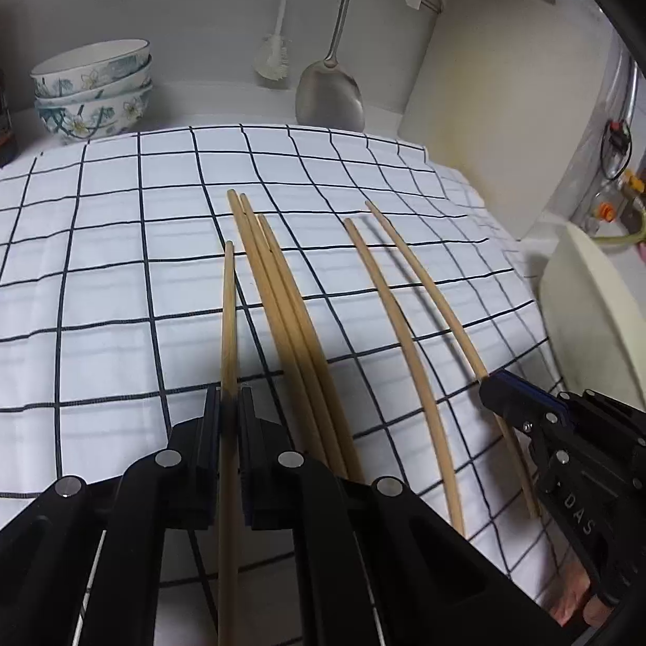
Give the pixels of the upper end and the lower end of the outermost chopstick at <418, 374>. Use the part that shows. <346, 218> and <459, 538>
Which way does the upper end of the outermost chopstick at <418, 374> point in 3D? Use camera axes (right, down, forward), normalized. [-0.26, -0.82, 0.51]
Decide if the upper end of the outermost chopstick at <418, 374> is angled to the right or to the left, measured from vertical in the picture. Left.
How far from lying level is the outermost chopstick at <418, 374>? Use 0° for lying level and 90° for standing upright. 0 degrees.
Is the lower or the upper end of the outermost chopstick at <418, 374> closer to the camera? Lower.
